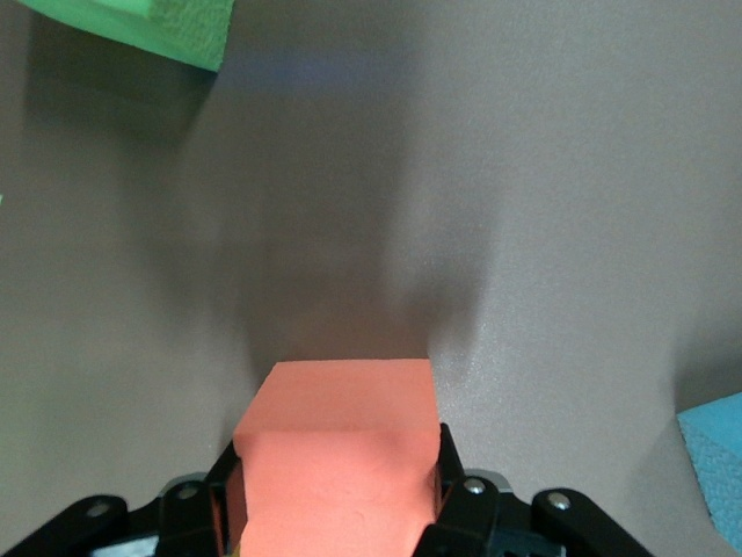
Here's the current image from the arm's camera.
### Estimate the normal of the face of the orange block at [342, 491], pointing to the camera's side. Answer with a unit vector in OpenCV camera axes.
(-0.04, 0.14, -0.99)

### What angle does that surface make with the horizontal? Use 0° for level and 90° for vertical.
2°

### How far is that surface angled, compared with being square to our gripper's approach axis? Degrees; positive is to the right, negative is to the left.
-2

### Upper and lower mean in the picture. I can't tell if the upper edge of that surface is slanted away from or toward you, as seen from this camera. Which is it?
toward

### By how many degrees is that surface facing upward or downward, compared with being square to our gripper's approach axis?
down by 2°

